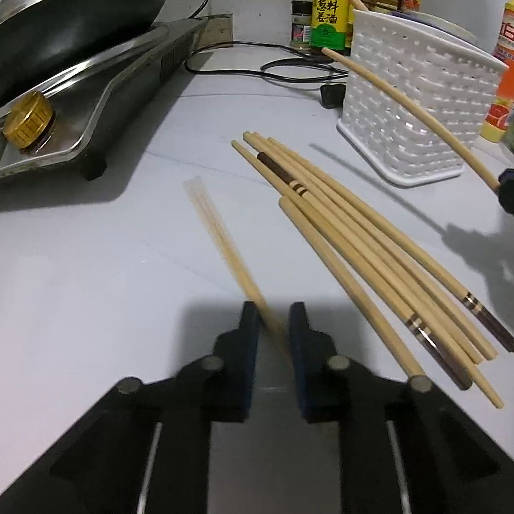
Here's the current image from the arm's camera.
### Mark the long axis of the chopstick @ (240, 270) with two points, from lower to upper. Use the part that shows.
(294, 359) and (189, 179)

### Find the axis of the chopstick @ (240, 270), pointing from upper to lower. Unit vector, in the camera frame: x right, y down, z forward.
[0.47, 0.73, -0.50]

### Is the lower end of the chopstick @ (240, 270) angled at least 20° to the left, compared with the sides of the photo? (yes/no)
no

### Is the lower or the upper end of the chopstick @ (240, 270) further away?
upper

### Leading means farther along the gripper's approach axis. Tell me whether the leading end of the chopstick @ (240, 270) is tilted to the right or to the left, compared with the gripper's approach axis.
left

